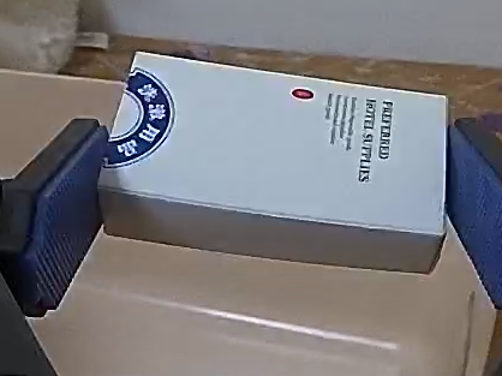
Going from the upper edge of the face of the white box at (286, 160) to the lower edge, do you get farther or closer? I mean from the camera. Closer
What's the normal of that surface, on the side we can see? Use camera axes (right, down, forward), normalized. (0.04, -0.52, -0.85)
